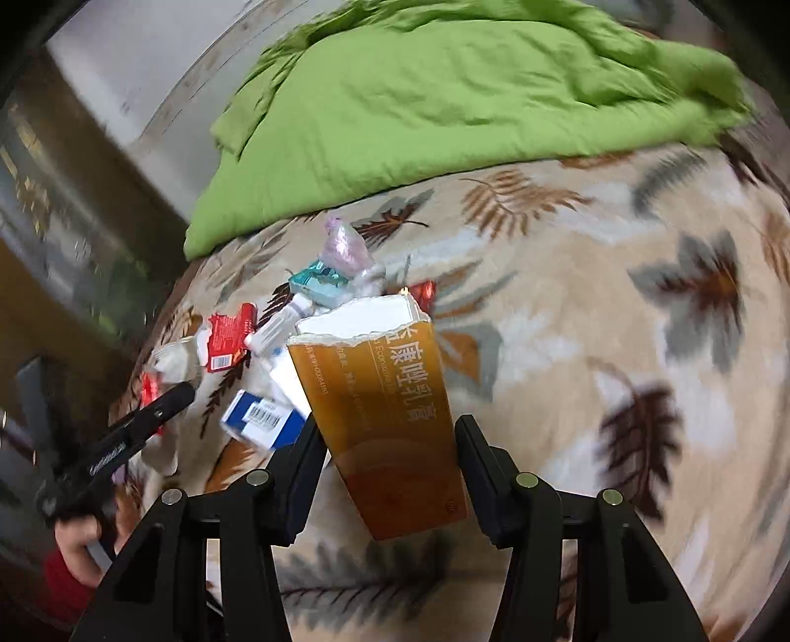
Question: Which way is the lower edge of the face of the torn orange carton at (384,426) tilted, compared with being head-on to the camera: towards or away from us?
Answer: Away from us

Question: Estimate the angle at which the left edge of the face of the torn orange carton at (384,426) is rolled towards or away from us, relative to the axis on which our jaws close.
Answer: Towards us by 3°

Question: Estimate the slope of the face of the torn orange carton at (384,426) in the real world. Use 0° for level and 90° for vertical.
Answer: 59°

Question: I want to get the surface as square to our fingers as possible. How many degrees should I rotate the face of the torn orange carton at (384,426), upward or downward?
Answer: Turn it upward by 1°

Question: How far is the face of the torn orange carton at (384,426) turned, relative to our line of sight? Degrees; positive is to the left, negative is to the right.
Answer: -2

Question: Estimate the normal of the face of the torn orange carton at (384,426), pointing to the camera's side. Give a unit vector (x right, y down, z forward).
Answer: [0.06, 0.22, -0.97]

